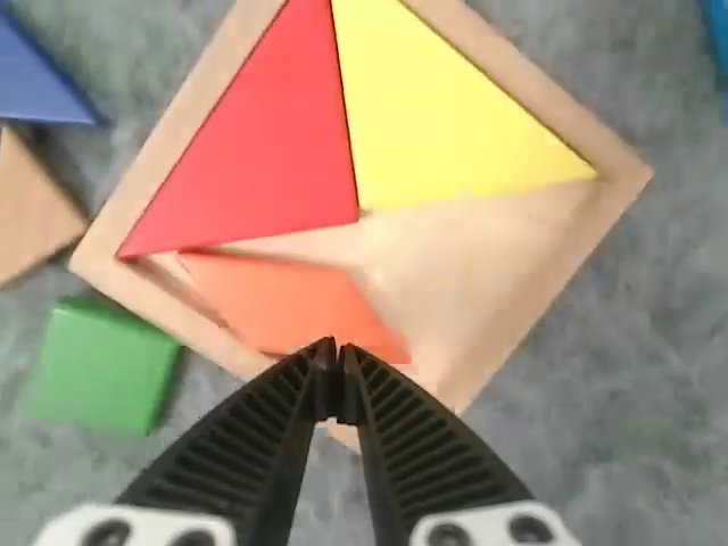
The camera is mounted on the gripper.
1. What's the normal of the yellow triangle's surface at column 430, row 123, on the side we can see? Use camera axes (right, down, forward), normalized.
[0.06, 0.18, -0.98]
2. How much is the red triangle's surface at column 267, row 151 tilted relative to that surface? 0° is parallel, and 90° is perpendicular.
1°
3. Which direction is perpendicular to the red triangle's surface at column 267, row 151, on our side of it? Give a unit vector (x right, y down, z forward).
[0.04, 0.17, -0.98]
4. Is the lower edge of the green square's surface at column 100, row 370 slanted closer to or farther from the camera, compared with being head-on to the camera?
Farther
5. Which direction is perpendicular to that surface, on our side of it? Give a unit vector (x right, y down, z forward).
[0.09, 0.18, -0.98]
